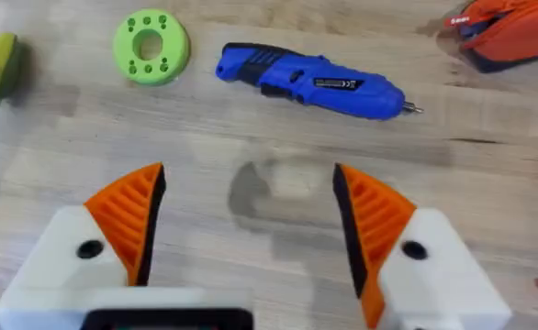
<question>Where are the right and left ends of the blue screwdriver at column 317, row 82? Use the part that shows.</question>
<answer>column 422, row 113 and column 219, row 54</answer>
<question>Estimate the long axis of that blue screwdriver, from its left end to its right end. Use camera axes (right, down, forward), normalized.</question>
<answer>[0.95, 0.31, -0.07]</answer>
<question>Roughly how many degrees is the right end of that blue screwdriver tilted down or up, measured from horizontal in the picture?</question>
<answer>down by 16°</answer>
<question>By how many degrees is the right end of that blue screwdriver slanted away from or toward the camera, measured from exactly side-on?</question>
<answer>toward the camera by 1°</answer>
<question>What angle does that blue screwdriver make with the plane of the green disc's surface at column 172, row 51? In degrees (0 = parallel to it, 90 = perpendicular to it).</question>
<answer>1°</answer>
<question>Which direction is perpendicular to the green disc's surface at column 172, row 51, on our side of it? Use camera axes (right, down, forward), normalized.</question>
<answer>[-0.06, -0.01, -1.00]</answer>
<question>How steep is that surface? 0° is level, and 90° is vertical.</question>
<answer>1°</answer>
